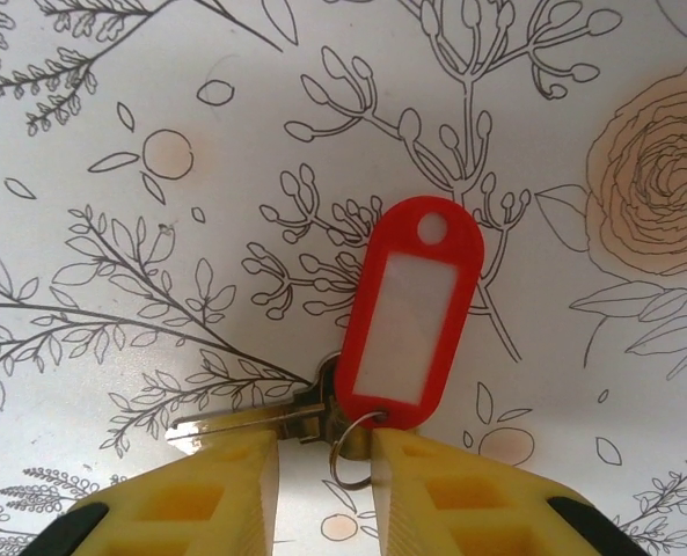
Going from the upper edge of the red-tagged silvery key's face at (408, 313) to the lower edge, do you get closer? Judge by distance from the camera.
No.

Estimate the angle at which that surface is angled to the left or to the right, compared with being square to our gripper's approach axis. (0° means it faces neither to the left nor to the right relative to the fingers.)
To the right by 3 degrees.

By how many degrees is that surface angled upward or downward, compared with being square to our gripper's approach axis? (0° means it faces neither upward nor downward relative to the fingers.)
Upward by 11 degrees.

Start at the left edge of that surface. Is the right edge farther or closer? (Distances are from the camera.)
Farther.

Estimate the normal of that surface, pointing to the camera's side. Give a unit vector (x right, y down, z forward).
x=0.10, y=0.24, z=-0.97

